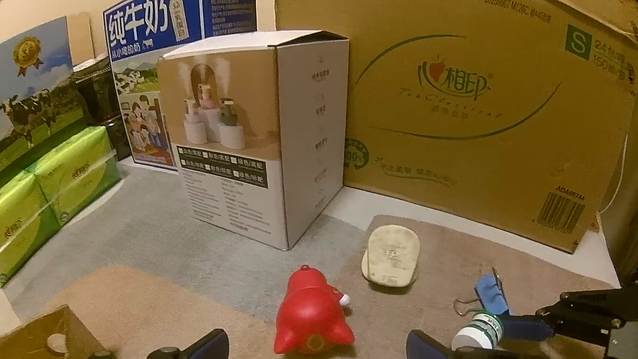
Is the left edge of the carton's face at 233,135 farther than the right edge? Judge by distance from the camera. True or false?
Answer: true
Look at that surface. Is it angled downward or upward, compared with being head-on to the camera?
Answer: downward
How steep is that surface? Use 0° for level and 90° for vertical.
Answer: 90°
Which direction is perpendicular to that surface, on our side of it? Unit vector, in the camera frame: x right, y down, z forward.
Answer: [-0.43, 0.44, -0.79]
